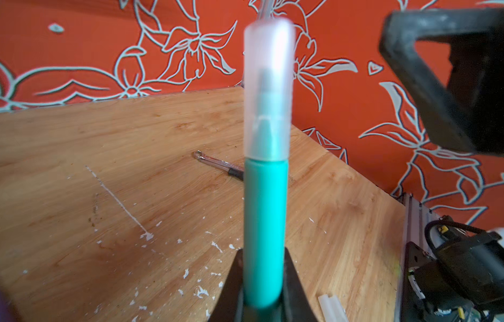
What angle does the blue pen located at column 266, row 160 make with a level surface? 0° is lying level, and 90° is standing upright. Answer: 58 deg
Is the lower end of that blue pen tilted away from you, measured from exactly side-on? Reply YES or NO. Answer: YES
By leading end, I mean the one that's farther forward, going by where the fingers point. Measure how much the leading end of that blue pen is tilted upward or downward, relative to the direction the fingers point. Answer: 75 deg up
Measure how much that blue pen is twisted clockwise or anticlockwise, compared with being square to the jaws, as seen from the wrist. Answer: 1 deg clockwise
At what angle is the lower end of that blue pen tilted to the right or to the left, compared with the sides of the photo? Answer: 1 deg left
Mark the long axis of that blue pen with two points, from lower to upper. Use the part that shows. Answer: column 263, row 310 and column 270, row 18
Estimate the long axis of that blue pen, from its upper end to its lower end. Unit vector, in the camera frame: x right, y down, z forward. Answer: x=-0.01, y=0.97, z=0.23
